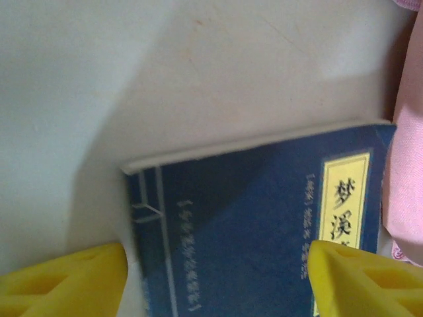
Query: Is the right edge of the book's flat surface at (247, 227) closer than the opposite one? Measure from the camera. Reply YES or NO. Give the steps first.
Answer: Normal (right, down, forward): [0.45, 0.22, -0.87]
Result: NO
